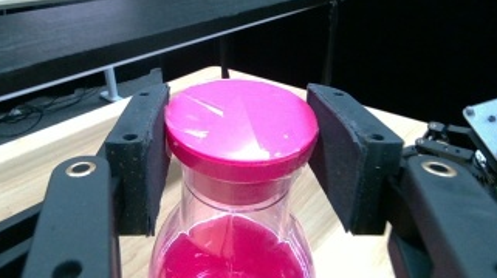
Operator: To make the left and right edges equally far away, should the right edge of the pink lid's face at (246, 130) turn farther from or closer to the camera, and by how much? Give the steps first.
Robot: Normal (right, down, forward): [0.07, -0.85, -0.52]
Result: turn it closer to the camera by 8 degrees
